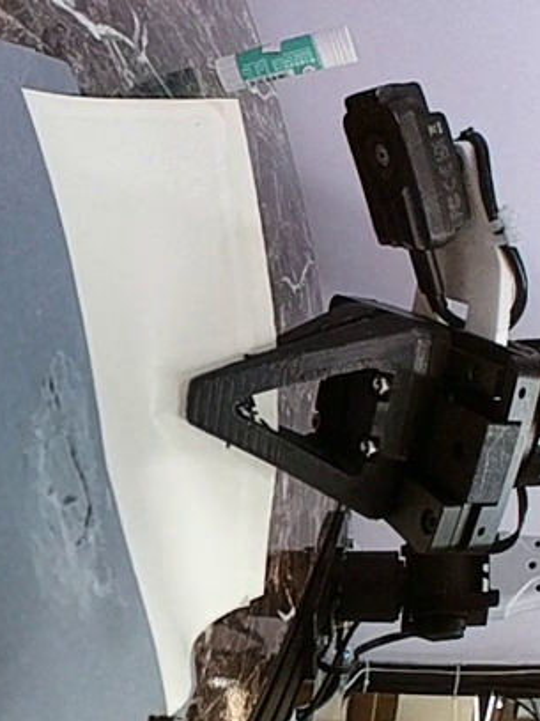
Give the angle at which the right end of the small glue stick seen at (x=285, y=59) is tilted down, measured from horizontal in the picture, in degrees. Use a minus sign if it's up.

-14

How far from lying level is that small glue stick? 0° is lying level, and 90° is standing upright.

88°.

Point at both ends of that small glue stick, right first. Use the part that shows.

(x=352, y=43) and (x=219, y=77)

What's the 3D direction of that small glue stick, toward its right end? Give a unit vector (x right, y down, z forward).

x=0.96, y=-0.08, z=-0.27

